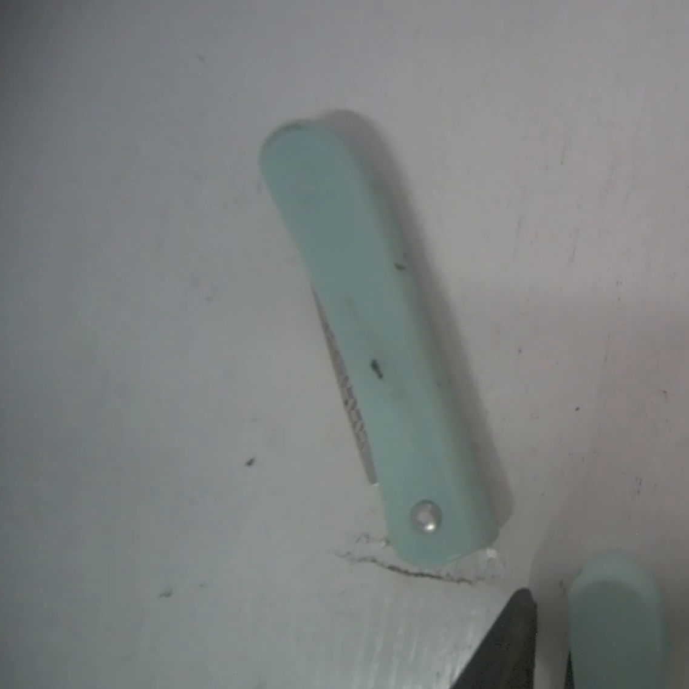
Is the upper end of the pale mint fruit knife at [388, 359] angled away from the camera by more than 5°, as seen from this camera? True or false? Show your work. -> Ends: upper [314, 120]; lower [451, 564]
Axis, lower to upper (right, down, forward): x=-0.25, y=-0.94, z=0.24
Result: True.
